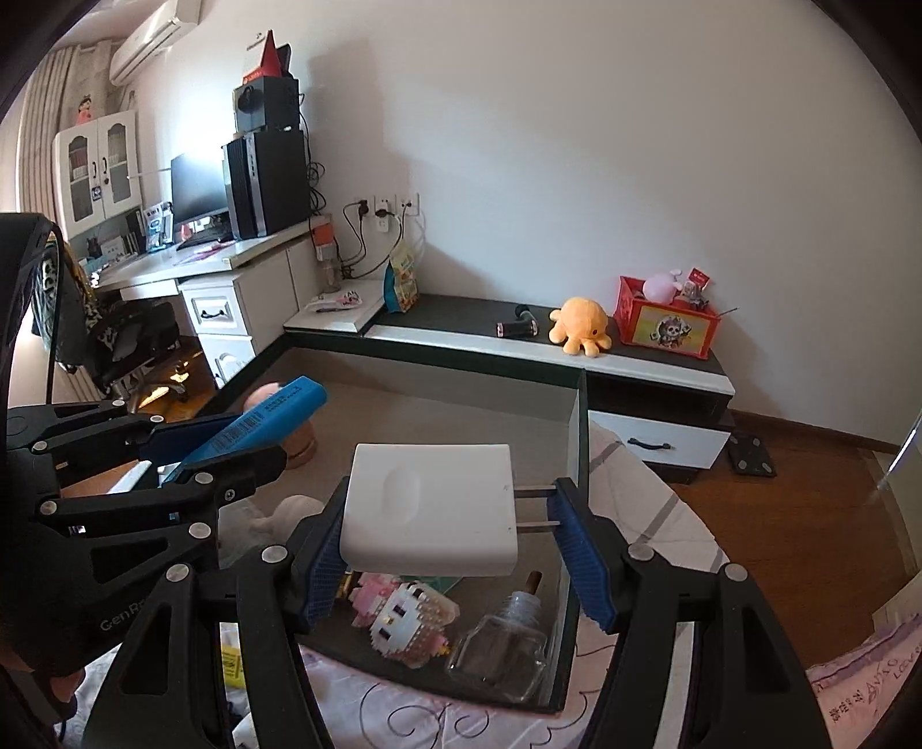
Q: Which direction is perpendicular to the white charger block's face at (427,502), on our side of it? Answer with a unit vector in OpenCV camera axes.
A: [0.00, -0.70, -0.72]
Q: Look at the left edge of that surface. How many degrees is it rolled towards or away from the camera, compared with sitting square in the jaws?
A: Away by 1 degree
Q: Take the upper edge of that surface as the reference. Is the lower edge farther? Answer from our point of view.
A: No
